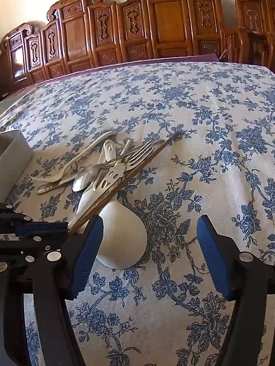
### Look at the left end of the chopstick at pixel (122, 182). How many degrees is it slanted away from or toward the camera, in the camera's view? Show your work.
Ends: left (68, 233); right (178, 132)
Axis, right to left (right, down, forward): x=-0.57, y=0.57, z=-0.59
Result: toward the camera by 39°

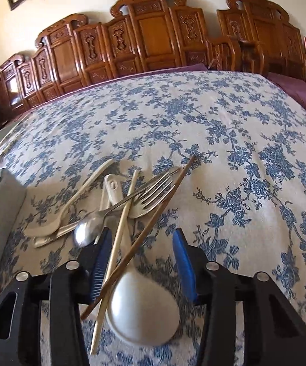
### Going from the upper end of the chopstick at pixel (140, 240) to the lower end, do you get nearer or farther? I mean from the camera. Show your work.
Ends: lower (82, 320); upper (193, 156)
Axis, upper to lower (right, down, forward): x=-0.47, y=0.60, z=-0.64
Result: nearer

